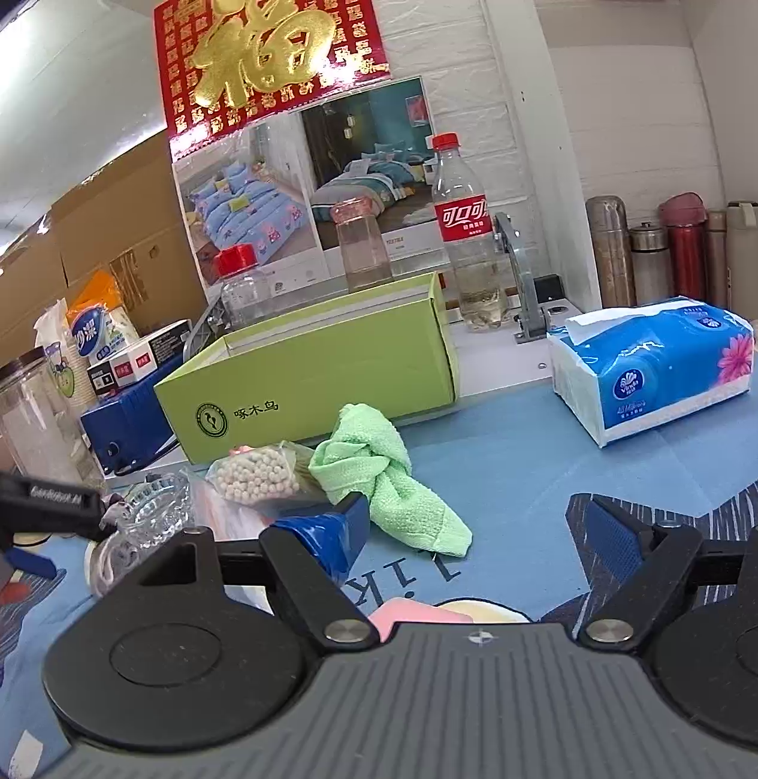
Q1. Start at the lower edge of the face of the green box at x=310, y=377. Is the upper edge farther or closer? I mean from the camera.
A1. Closer

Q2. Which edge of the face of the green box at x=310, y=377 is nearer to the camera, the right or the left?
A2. Right

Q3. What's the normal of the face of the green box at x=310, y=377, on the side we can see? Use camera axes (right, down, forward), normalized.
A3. x=-0.14, y=0.39, z=-0.91

